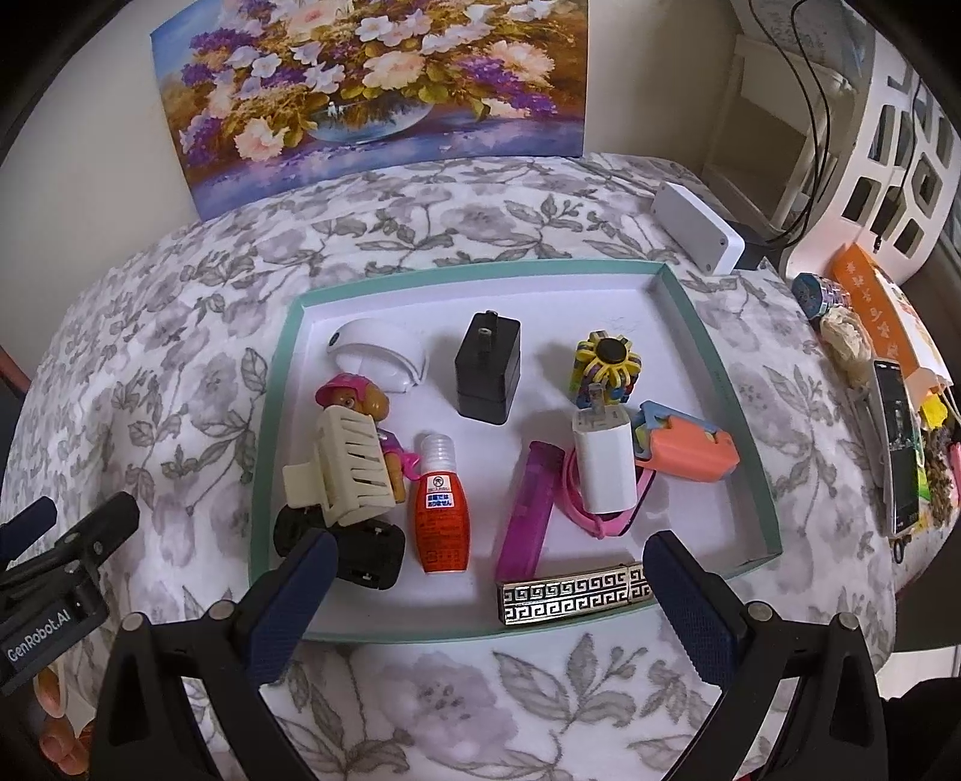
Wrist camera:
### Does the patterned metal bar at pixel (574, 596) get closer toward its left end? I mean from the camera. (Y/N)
Y

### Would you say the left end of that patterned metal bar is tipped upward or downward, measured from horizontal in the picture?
Down

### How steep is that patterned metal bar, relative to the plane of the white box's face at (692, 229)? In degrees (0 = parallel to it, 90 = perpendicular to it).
80 degrees

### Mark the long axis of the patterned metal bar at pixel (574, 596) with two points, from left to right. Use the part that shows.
(498, 608) and (649, 579)

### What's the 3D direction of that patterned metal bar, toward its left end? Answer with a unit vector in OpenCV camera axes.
[-0.99, 0.08, -0.07]

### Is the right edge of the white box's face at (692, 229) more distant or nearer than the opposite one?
Nearer

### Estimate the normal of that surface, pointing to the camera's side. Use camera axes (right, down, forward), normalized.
[-0.96, 0.16, -0.21]

